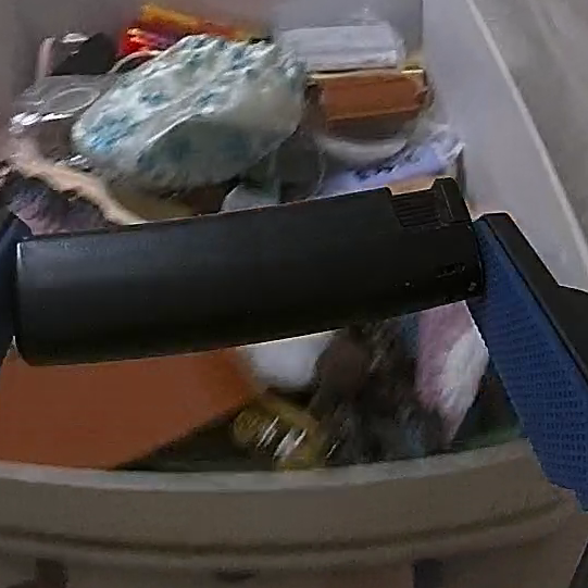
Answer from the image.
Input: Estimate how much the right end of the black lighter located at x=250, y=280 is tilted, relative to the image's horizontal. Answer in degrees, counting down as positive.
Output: -10
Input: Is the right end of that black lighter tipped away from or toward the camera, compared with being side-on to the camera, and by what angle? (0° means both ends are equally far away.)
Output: 5 degrees away from the camera
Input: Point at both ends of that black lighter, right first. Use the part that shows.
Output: x=487, y=227 and x=11, y=312
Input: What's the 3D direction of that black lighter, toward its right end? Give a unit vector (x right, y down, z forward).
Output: (0.97, -0.19, 0.14)
